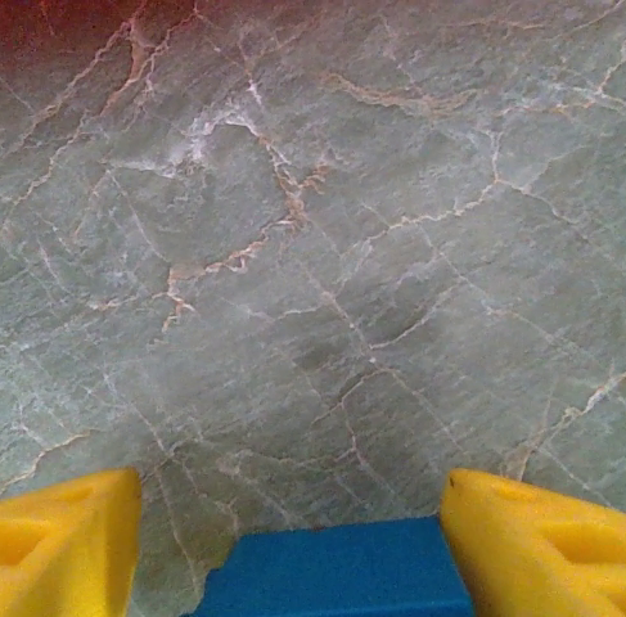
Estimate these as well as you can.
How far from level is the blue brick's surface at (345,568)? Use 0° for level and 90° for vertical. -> 90°.
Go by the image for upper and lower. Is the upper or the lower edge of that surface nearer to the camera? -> Lower.
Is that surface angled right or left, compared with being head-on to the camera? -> Left.
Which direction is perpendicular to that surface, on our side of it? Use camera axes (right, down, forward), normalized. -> [-0.12, -0.99, 0.07]
